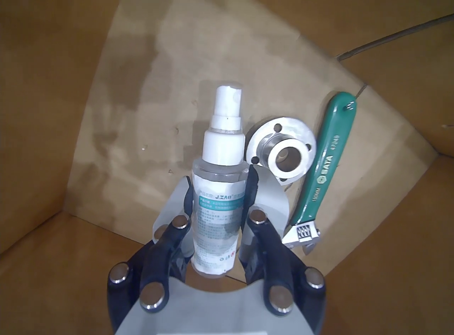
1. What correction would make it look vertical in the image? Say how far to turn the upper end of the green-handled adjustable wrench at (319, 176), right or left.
turn it left by 18 degrees
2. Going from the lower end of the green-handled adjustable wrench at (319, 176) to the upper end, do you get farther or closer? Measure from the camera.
closer
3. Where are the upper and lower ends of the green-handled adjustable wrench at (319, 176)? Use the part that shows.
(345, 92) and (293, 249)
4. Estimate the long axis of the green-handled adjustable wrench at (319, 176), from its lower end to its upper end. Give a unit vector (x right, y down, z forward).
x=0.12, y=-0.94, z=-0.31
